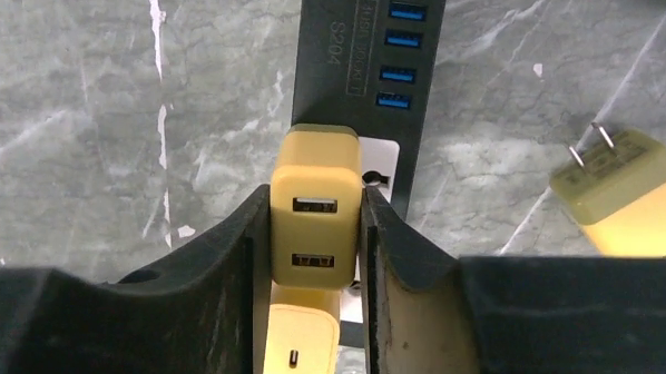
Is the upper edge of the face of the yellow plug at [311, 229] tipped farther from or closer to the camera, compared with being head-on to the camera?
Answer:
Closer.
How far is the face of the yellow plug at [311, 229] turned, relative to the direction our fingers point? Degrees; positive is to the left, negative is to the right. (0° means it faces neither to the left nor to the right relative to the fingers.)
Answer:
1
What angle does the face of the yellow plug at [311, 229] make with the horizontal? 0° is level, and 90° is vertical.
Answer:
4°.
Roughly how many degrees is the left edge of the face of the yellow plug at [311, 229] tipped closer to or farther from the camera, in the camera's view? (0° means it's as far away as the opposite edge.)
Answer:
Farther by 5°.
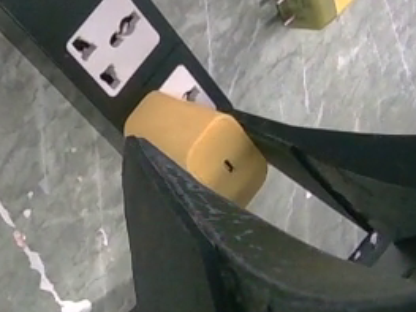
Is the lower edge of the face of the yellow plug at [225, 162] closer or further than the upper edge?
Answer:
Further.
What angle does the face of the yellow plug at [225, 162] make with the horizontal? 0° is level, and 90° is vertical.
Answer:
9°.
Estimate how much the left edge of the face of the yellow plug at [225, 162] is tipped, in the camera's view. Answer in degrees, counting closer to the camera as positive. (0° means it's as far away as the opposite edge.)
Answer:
39
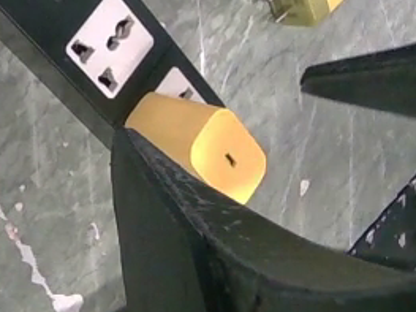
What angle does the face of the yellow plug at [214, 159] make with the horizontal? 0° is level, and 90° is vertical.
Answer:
3°.
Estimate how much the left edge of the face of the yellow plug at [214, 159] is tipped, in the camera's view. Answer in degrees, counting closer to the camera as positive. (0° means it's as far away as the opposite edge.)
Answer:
47
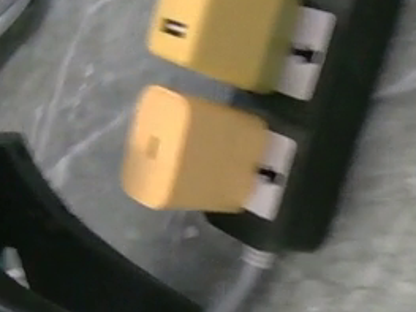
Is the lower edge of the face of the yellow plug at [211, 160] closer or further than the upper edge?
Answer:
Further.
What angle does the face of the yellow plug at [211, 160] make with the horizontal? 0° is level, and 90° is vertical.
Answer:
85°.
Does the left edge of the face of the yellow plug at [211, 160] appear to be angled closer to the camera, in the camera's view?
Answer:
Yes.
